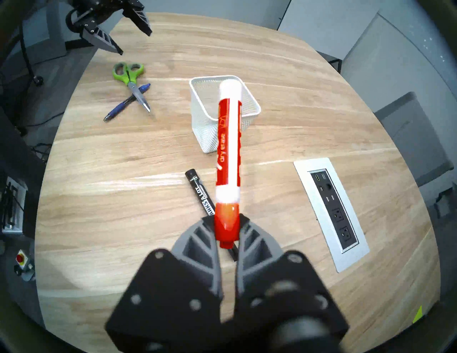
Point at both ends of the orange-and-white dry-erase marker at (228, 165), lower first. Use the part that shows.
(226, 248) and (229, 79)
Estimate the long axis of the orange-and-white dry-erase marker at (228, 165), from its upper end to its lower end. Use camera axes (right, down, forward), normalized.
[-0.02, 0.98, -0.17]
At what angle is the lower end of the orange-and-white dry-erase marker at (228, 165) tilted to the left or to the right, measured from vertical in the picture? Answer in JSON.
{"direction": "left", "degrees": 1}
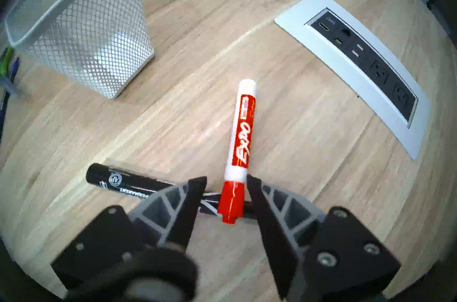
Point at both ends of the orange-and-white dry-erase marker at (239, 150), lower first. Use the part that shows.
(229, 223) and (249, 79)
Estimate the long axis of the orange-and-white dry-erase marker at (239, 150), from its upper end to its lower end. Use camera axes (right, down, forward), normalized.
[-0.15, 0.92, -0.37]
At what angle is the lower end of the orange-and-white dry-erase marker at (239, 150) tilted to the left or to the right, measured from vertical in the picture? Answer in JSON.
{"direction": "left", "degrees": 8}
